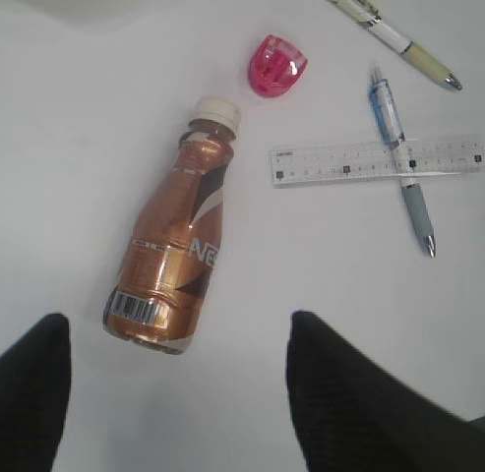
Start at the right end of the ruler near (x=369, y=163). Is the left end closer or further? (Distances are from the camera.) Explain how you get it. Ends: left (x=271, y=169); right (x=484, y=156)
Axis, right to left (right, down, forward): x=-0.98, y=0.07, z=-0.19
Result: Closer
